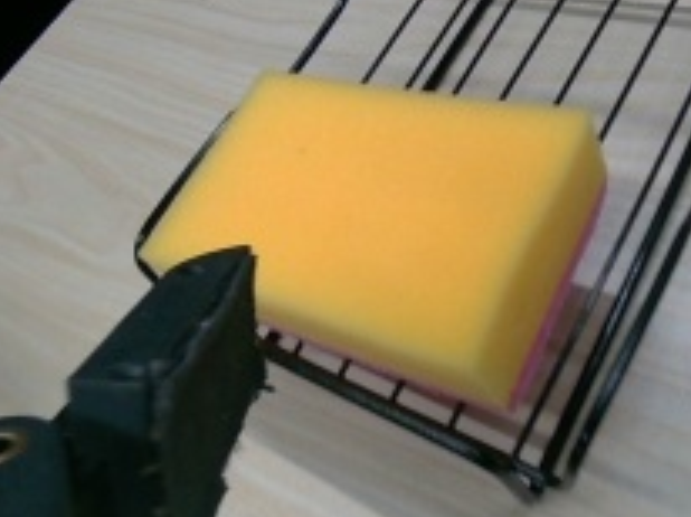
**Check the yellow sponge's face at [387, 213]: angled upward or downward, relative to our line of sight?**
up

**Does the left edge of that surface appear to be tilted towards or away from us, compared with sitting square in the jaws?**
away

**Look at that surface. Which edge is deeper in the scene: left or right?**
the left edge

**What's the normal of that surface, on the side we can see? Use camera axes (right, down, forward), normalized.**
x=-0.44, y=-0.46, z=-0.77

